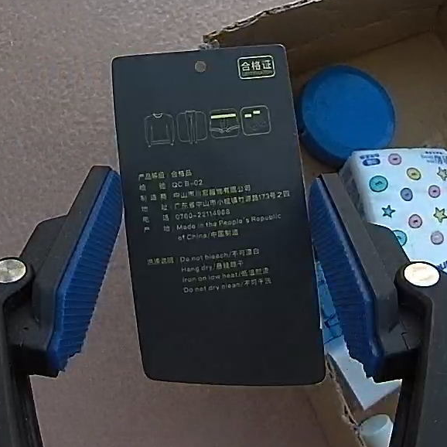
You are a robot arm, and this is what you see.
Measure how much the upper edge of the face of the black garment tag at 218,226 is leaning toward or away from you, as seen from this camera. Toward me by 4°.
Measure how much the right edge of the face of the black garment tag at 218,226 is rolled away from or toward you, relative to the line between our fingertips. Away from me by 2°.
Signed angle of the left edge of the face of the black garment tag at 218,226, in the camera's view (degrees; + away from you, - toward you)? -3
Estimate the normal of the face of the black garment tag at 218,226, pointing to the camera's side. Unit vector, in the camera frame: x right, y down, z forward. (0.06, 0.06, -1.00)
